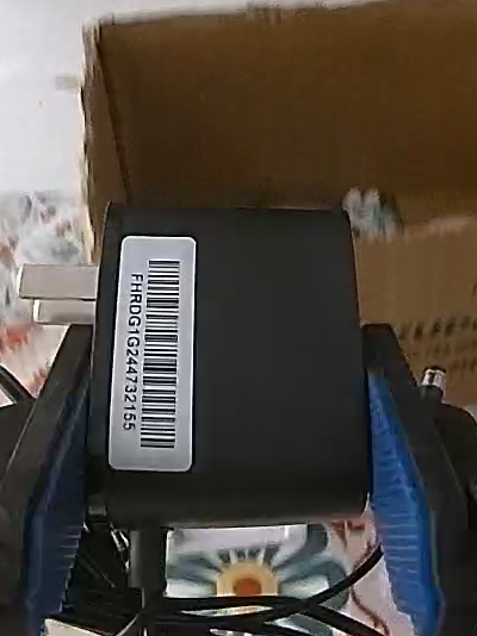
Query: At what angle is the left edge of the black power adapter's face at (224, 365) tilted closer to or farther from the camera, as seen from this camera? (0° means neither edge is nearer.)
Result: Closer by 3°.
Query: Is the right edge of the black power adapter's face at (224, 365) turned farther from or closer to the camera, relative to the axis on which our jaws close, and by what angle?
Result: Farther by 2°.
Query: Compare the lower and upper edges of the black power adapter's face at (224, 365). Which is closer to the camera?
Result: Lower.
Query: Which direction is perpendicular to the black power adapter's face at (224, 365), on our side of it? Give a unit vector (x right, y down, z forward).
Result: (0.06, -0.37, -0.93)
